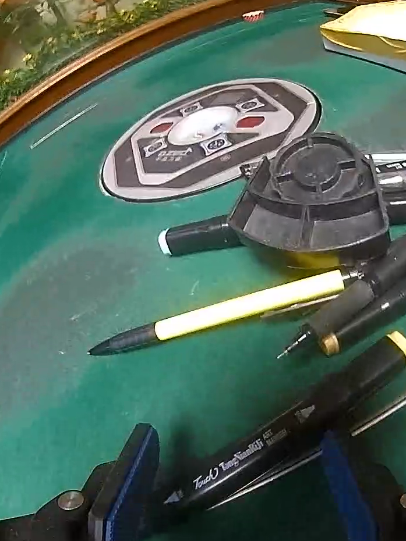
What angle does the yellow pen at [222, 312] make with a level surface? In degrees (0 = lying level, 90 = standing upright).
8 deg
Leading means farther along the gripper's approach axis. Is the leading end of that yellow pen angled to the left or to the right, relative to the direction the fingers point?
to the left
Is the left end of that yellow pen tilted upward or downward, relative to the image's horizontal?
downward
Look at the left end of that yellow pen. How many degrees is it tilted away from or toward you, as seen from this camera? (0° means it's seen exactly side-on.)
26 deg away from me
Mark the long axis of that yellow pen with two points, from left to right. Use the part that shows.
[88, 352] and [357, 276]
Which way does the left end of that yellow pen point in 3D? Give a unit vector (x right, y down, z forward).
[-0.87, 0.30, 0.39]
